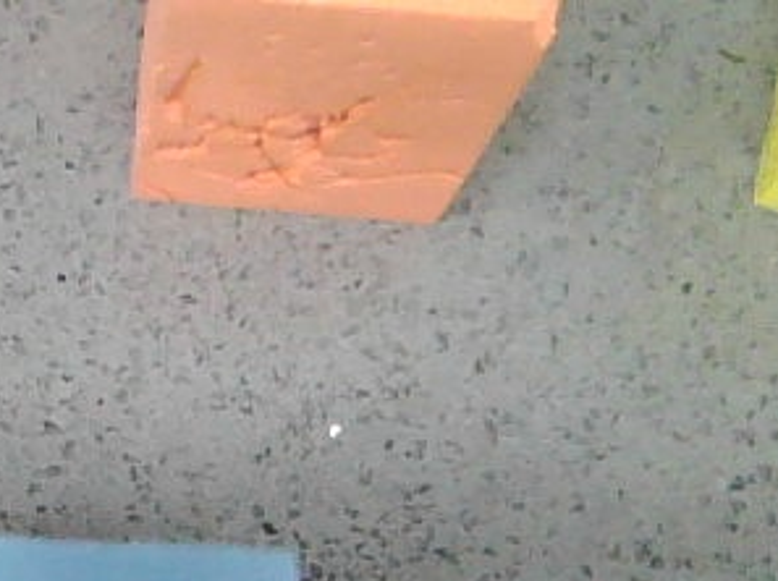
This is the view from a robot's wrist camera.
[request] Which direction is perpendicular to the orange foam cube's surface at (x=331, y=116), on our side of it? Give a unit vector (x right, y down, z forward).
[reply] x=-0.01, y=0.91, z=-0.42
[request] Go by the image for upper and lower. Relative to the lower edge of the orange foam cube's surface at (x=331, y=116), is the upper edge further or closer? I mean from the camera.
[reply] closer
